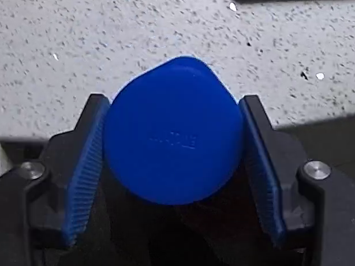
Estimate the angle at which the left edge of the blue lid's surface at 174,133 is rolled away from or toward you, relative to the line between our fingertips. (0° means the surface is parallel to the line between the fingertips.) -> 2° away from me
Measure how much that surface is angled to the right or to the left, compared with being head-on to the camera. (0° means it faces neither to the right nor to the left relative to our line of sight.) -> 0°
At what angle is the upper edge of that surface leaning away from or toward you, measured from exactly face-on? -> 2° toward me
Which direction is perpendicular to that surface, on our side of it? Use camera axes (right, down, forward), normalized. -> [0.00, 0.04, -1.00]
